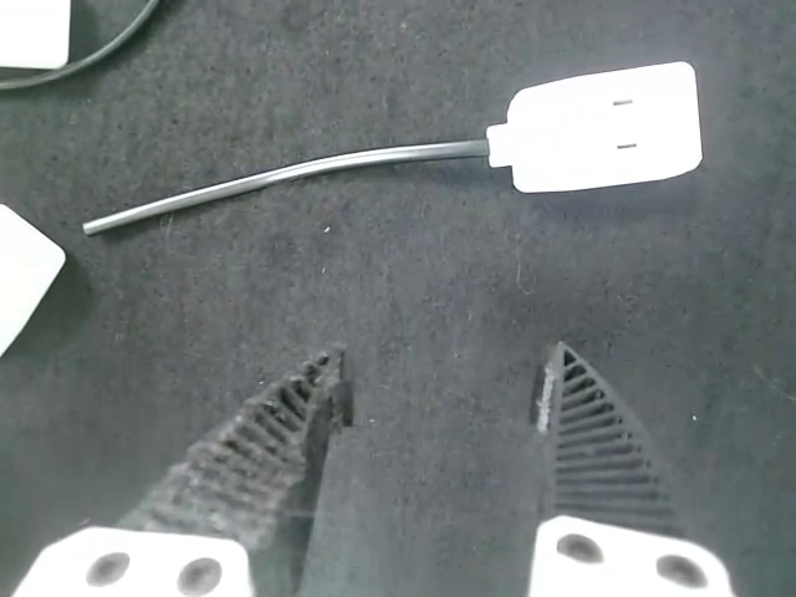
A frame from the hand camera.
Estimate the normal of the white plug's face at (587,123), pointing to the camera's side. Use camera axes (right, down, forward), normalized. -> x=-0.24, y=0.12, z=-0.96
